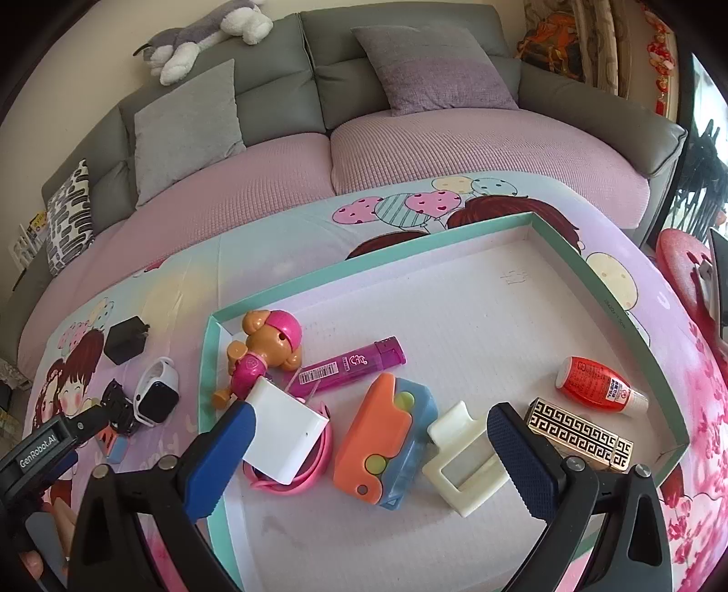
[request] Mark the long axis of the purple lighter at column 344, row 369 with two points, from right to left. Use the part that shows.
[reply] column 401, row 347 and column 287, row 389
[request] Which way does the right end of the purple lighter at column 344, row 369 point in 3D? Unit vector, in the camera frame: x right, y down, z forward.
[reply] [0.94, -0.35, 0.05]
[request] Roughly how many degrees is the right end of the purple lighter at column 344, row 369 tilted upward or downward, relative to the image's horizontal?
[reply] Up by 20 degrees
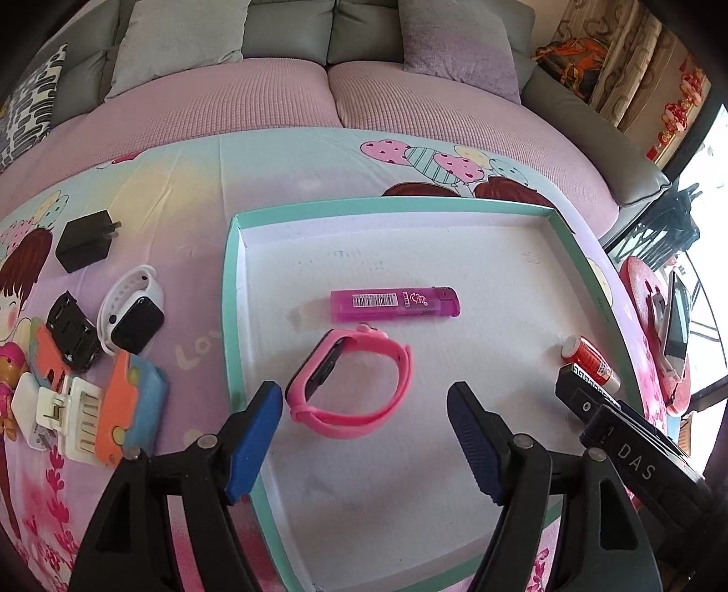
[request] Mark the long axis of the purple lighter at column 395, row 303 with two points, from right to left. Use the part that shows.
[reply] column 459, row 301 and column 330, row 306
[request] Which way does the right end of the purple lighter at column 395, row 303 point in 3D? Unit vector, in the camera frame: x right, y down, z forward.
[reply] [0.98, -0.04, 0.19]
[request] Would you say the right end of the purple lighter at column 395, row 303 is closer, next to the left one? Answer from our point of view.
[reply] No
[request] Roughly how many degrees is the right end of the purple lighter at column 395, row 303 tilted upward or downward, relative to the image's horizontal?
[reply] Up by 2 degrees
